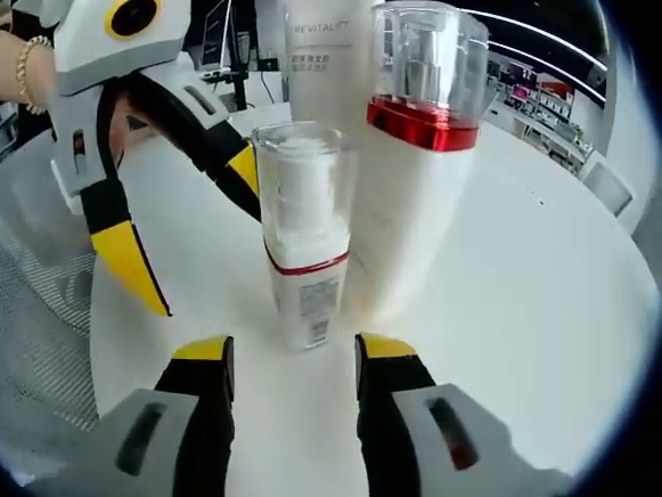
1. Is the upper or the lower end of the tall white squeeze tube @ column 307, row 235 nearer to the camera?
upper
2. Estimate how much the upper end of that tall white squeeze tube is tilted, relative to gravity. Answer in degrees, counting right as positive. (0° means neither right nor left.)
-1
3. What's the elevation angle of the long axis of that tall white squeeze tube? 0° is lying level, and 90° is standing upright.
87 degrees
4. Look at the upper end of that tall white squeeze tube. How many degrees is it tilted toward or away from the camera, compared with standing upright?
3 degrees away
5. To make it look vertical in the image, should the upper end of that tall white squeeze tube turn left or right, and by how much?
turn it 2 degrees right
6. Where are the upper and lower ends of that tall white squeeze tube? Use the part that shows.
column 302, row 122 and column 311, row 349
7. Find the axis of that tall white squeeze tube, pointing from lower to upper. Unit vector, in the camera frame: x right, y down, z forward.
[0.03, -0.74, -0.68]
